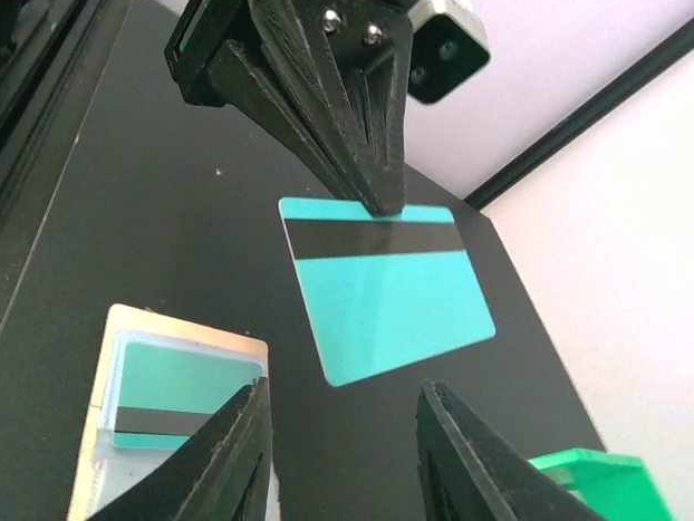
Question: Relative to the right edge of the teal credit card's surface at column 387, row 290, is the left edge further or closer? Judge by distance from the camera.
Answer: closer

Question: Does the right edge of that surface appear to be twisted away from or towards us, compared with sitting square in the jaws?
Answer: away from us

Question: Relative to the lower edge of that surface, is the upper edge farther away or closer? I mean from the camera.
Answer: farther away

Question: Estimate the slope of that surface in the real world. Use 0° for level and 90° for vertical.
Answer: 14 degrees

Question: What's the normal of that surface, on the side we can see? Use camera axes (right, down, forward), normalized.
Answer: [0.62, -0.38, -0.69]

